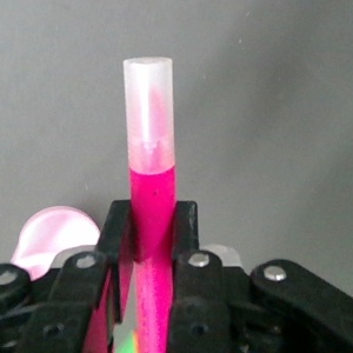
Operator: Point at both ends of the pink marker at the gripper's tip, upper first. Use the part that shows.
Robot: (149, 58) and (156, 352)
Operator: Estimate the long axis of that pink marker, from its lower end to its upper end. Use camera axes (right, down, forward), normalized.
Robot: [-0.03, -0.98, -0.20]
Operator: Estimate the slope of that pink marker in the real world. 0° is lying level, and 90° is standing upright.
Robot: 9°
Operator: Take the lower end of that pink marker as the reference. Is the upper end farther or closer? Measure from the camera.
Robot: Closer
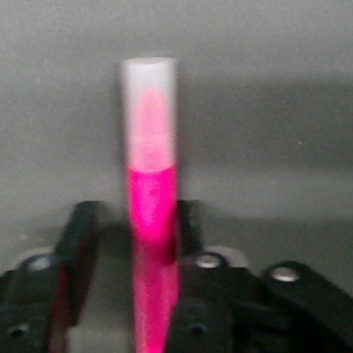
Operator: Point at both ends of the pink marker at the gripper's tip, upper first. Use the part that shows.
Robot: (146, 59) and (157, 352)
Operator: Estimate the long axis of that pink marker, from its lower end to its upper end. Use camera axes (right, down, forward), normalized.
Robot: [-0.03, -0.94, -0.33]
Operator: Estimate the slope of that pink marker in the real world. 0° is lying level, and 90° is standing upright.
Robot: 4°
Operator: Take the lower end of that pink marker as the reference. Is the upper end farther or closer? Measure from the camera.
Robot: Closer
